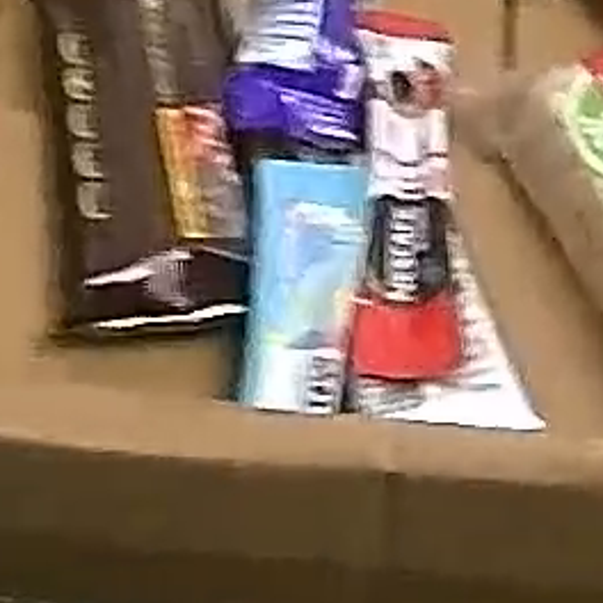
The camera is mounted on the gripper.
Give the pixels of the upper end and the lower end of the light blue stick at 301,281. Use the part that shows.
312,150 and 289,413
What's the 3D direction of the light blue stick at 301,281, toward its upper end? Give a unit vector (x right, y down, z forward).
[0.08, -0.90, 0.44]
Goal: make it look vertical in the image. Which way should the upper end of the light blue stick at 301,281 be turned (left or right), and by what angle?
turn it left by 5°
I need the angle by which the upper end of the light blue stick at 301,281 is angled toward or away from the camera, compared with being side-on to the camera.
away by 27°
